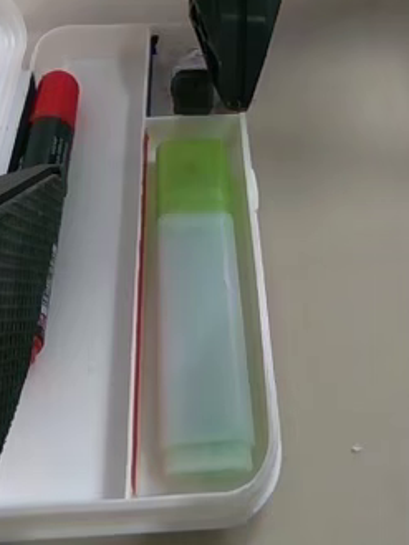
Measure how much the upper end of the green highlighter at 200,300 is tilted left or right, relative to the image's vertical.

left by 2 deg

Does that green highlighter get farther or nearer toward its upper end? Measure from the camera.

farther

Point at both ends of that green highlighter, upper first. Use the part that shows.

194,138 and 207,478

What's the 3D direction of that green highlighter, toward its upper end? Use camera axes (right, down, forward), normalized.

(-0.04, -0.86, 0.51)

